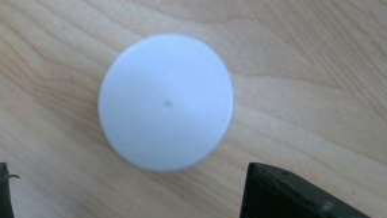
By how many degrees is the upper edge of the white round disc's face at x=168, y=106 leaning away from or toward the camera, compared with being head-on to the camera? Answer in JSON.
{"direction": "toward", "degrees": 3}
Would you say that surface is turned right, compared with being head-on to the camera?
yes
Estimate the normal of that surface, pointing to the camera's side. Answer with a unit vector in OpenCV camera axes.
(0.27, 0.06, -0.96)
